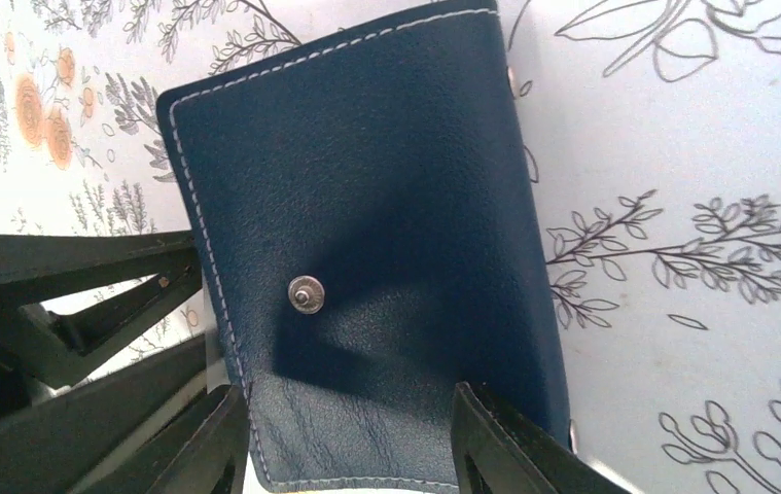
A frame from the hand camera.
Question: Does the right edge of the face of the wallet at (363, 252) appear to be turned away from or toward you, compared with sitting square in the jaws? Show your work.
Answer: Normal (right, down, forward): x=-0.19, y=0.22, z=-0.96
Line between the fingertips: x=1.00, y=-0.01, z=0.06
Result: Toward me

